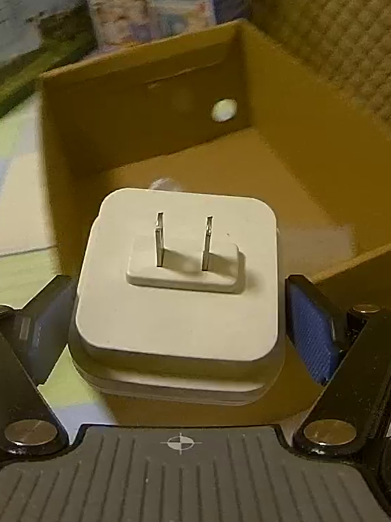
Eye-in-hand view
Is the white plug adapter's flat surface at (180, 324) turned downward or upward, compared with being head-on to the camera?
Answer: Upward.
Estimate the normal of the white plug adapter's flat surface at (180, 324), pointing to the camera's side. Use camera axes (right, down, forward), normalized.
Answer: [0.01, -0.59, -0.81]
